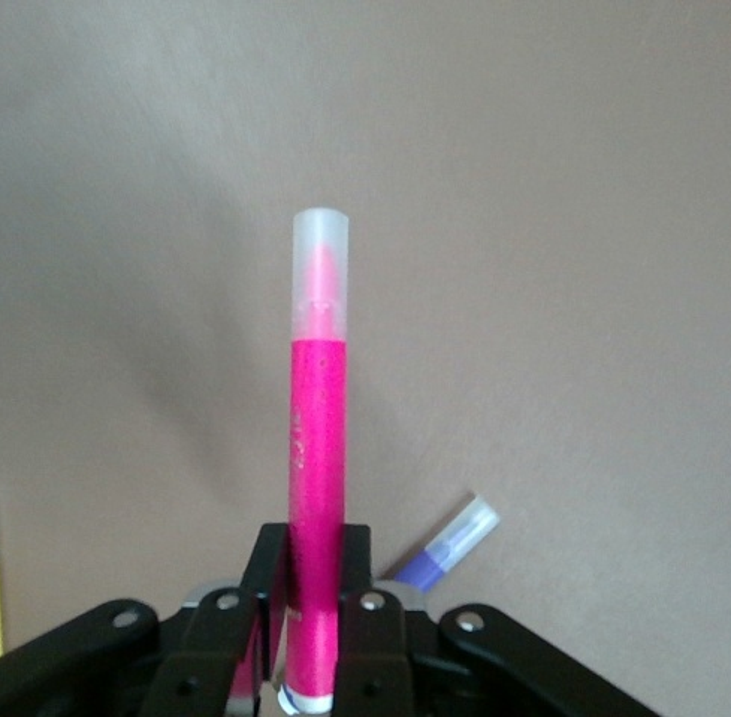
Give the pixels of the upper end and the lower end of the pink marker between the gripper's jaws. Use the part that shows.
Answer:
<319, 208> and <313, 713>
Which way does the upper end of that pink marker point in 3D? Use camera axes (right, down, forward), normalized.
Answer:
x=0.01, y=-0.99, z=0.10
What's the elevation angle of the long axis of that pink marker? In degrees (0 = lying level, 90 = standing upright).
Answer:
6°.
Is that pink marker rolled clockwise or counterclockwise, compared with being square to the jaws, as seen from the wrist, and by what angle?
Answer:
Clockwise by 2°.
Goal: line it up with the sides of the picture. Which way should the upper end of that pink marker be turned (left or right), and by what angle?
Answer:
Turn it left by 1°.
